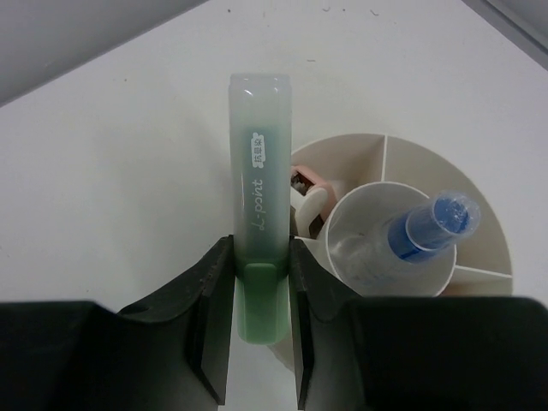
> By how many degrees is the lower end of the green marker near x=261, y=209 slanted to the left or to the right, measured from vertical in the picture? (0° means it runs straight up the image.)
1° to the left
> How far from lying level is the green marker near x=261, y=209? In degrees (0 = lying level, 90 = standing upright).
37°
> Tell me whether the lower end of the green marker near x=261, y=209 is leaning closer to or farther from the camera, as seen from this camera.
Farther from the camera
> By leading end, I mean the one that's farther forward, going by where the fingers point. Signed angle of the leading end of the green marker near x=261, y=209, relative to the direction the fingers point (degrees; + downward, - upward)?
-57
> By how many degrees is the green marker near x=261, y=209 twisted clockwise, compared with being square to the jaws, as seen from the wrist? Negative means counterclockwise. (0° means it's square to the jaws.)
2
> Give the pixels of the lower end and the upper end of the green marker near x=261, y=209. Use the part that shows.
x=260, y=344 and x=263, y=74
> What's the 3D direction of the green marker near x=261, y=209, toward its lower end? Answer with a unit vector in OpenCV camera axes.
x=-0.02, y=0.96, z=0.28
